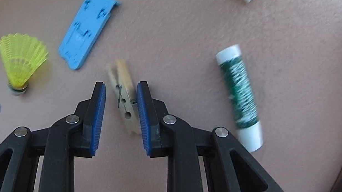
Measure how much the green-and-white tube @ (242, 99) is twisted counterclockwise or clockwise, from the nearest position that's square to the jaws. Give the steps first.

Ends: upper (227, 47); lower (250, 152)
Axis, lower to upper (right, down, forward): [-0.25, -0.97, -0.02]
Fingers: [-0.27, -0.53, 0.80]
Result: counterclockwise by 14 deg

